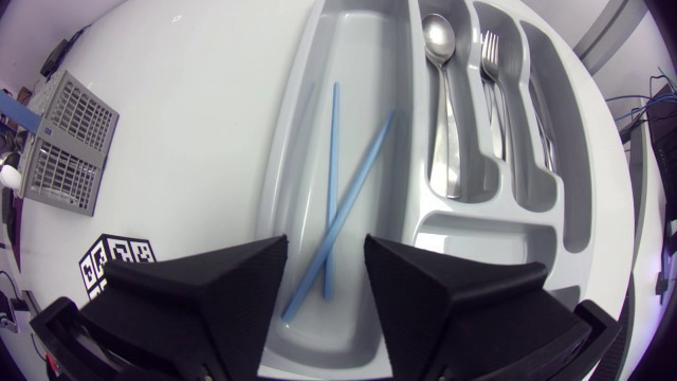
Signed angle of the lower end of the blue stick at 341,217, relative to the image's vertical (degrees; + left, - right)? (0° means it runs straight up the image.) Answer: 27
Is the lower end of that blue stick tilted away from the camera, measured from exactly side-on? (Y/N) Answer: N
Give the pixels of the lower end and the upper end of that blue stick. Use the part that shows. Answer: 285,321 and 392,110
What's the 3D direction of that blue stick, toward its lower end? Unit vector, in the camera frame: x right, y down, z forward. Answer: (-0.45, 0.87, -0.20)
